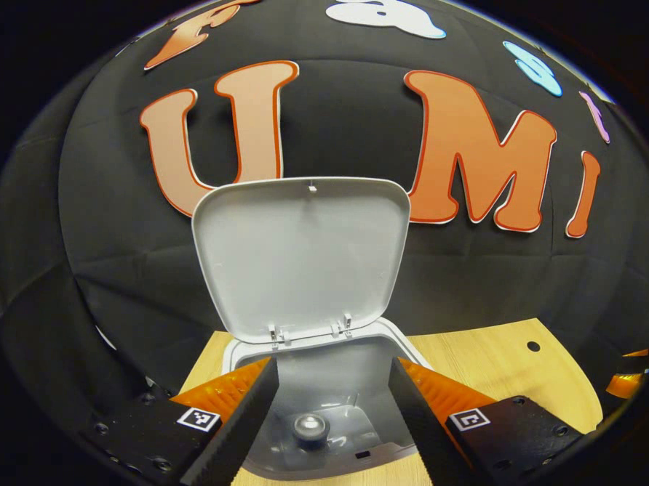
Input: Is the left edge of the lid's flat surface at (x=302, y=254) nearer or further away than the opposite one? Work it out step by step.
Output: Normal (right, down, forward): x=0.29, y=0.40, z=-0.87
Result: nearer
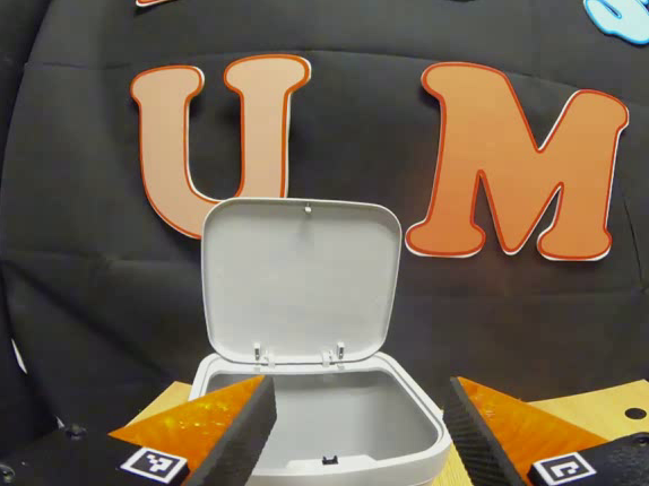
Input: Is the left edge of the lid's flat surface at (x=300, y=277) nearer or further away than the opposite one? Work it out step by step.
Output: Normal (right, down, forward): x=0.20, y=0.23, z=-0.95
Result: nearer
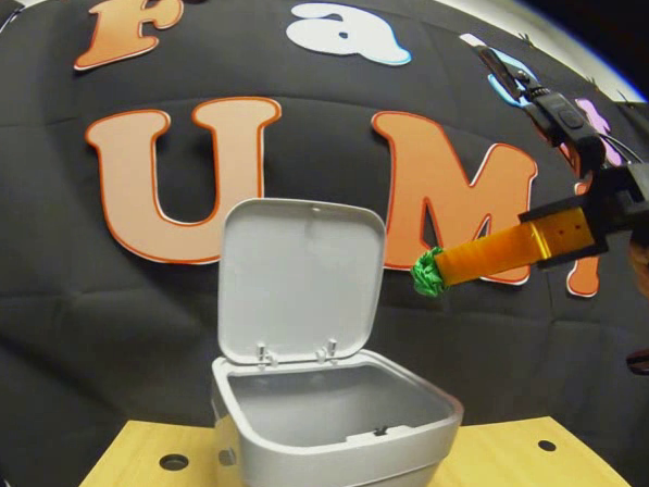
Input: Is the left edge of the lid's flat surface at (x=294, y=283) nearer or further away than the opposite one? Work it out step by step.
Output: Normal (right, down, forward): x=0.47, y=0.08, z=-0.88
Result: nearer
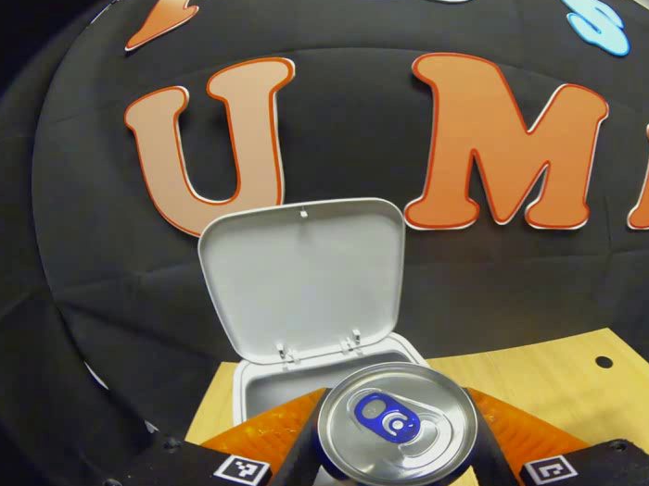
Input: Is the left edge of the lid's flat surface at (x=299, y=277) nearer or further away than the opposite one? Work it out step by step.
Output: Normal (right, down, forward): x=0.23, y=0.35, z=-0.91
Result: nearer
